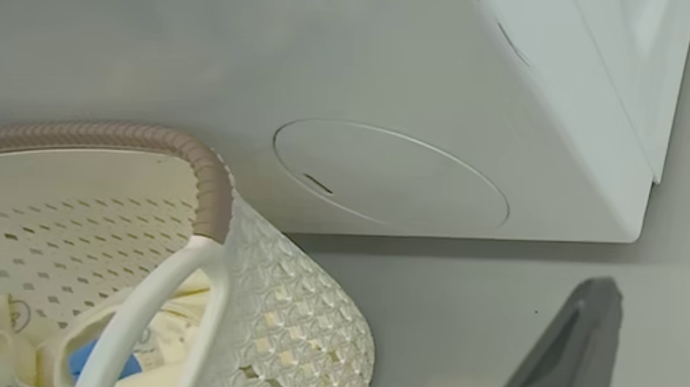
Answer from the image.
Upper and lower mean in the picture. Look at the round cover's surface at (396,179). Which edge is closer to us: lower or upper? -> Upper
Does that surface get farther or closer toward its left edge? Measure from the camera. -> Farther
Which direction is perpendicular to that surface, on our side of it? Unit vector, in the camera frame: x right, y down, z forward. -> (-0.35, 0.86, -0.37)
